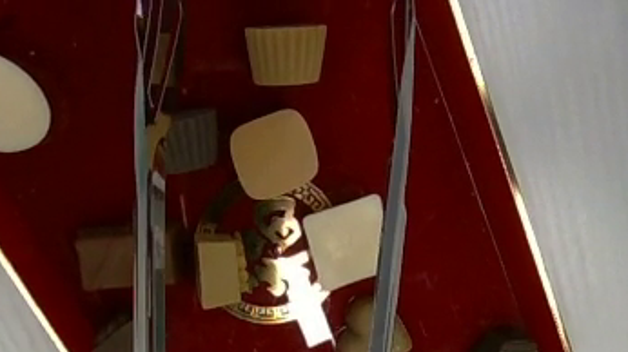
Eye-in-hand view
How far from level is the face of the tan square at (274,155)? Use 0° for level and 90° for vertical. 1 deg
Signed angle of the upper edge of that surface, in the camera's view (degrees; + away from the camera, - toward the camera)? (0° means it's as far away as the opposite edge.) -3
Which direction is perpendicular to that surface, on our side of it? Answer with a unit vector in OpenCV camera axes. x=0.13, y=0.08, z=-0.99
